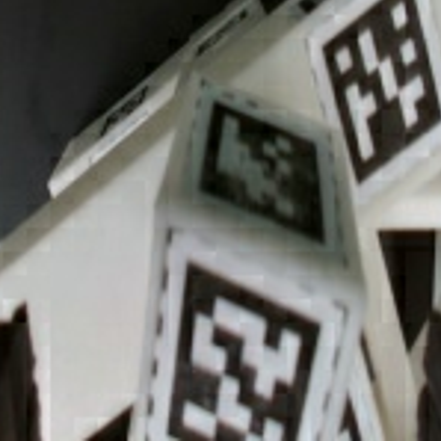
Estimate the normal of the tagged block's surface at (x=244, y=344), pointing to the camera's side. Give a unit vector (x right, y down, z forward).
x=-0.12, y=0.50, z=-0.86
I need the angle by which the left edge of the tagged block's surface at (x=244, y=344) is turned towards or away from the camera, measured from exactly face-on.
away by 6 deg
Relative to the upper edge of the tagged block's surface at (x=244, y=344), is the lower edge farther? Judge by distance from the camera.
yep
